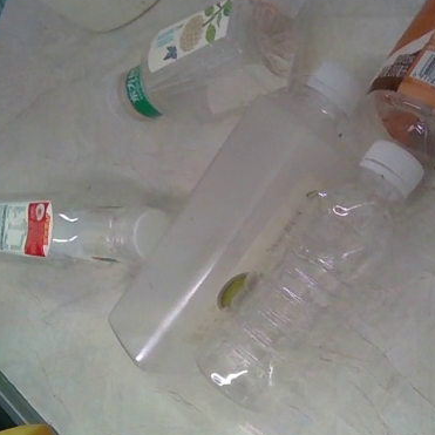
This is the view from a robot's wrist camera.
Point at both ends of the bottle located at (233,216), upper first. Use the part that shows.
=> (345,71) and (125,355)
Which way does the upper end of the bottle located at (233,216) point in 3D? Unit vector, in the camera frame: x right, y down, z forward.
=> [0.61, -0.79, -0.10]
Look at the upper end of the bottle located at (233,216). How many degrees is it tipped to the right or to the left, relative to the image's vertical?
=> 38 degrees to the right.
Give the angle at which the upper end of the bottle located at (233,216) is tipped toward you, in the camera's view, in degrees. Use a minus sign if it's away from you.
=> 5
